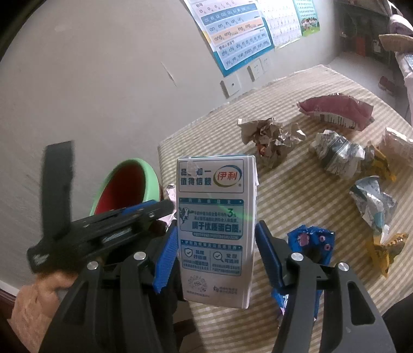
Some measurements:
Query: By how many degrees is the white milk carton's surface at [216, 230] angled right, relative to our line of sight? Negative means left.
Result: -17
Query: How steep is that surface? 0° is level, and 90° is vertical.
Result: 29 degrees
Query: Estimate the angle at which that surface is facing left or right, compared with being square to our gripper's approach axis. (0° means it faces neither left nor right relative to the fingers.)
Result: 16 degrees left
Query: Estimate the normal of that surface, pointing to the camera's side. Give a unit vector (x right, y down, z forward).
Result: [-0.33, -0.06, -0.94]
